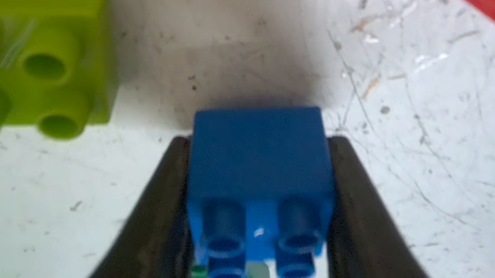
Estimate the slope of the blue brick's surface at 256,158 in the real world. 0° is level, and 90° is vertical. 82 degrees.
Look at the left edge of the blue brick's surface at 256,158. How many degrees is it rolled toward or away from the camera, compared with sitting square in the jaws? Toward the camera by 3 degrees.
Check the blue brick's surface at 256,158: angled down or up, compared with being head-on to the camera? Up.
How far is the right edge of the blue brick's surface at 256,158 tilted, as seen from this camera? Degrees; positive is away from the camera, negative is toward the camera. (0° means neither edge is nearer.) 3
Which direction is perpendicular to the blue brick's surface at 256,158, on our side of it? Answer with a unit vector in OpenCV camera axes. x=0.03, y=-0.64, z=-0.77
